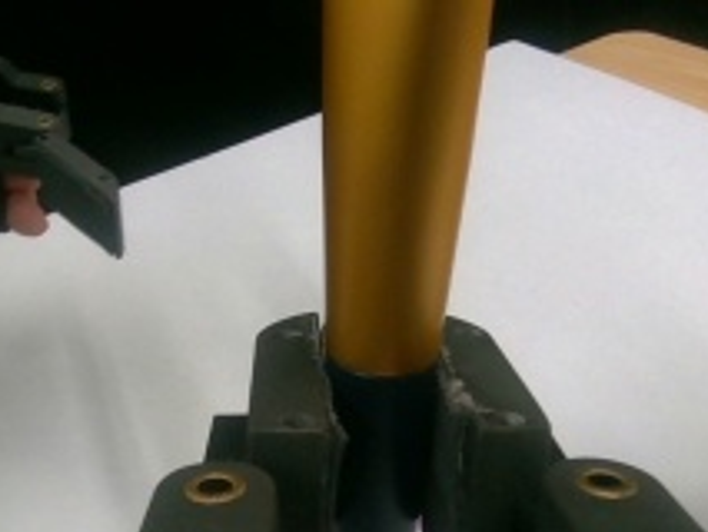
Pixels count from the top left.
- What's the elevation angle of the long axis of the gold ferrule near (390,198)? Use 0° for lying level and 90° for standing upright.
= 79 degrees
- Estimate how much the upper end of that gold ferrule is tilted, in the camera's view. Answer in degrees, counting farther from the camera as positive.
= -25
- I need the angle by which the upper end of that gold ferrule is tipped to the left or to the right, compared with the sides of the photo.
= To the right by 2 degrees
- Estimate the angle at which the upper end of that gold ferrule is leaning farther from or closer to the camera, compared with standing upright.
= Farther from the camera by 5 degrees
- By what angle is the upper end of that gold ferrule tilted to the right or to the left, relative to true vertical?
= To the right by 10 degrees
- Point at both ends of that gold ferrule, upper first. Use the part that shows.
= (398,0) and (383,373)
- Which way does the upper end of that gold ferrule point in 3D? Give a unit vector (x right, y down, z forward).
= (0.00, -0.88, -0.48)
